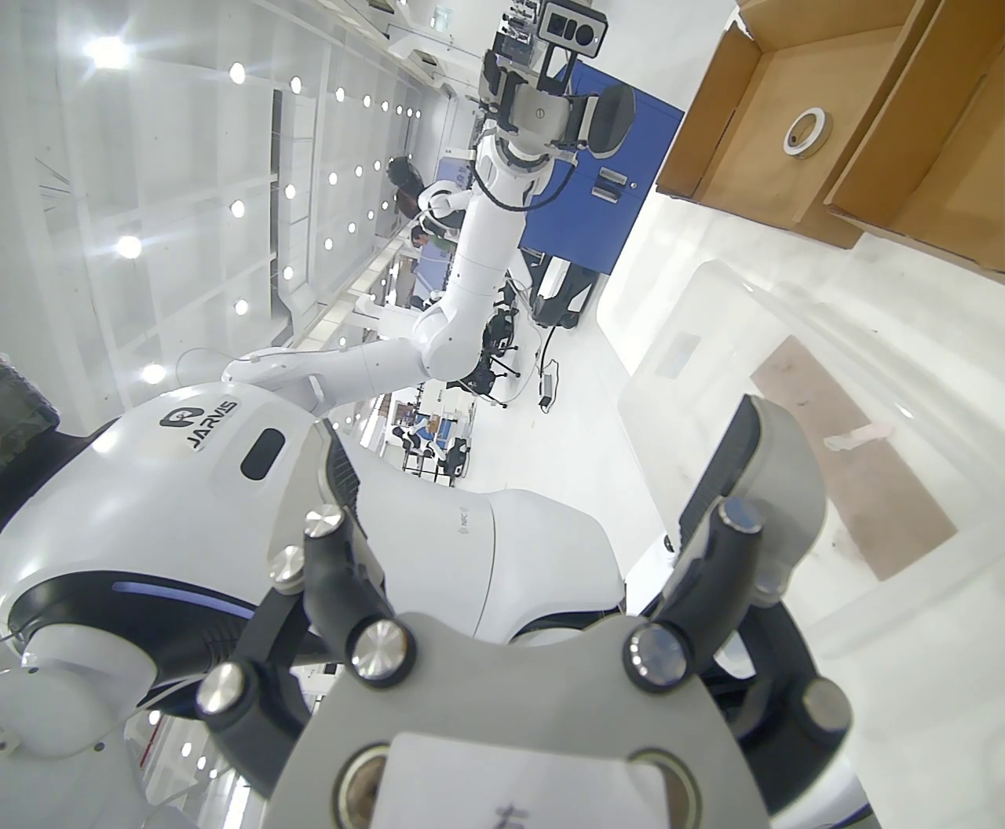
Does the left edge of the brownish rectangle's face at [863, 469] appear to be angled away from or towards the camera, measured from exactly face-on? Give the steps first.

Normal (right, down, forward): [-0.94, -0.23, -0.24]
Result: Away.

